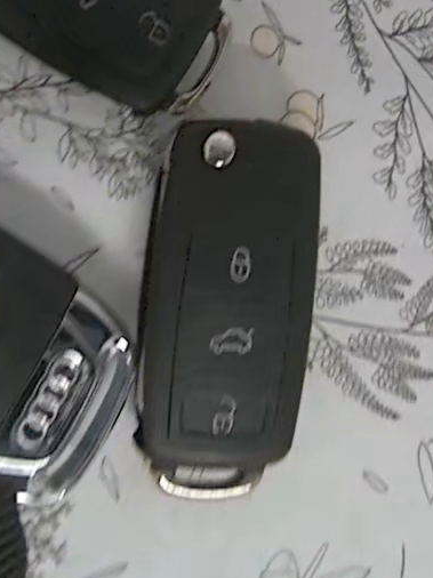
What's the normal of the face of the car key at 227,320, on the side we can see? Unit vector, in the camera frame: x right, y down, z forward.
(0.17, 0.18, -0.97)
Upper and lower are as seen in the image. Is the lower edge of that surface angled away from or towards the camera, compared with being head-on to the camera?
Away.
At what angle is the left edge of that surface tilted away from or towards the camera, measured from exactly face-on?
11° towards.
